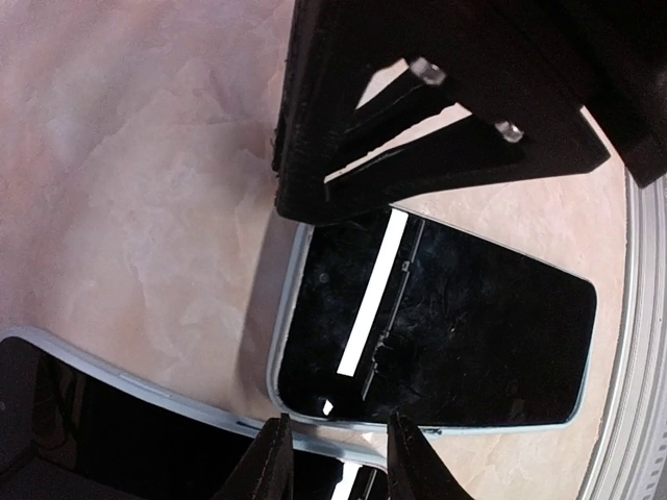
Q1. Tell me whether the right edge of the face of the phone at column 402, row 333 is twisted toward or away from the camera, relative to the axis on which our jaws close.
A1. Away

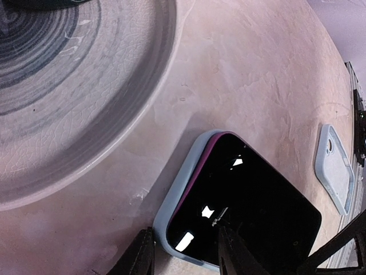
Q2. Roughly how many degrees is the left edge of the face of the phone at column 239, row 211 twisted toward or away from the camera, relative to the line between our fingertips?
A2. Toward by 26°

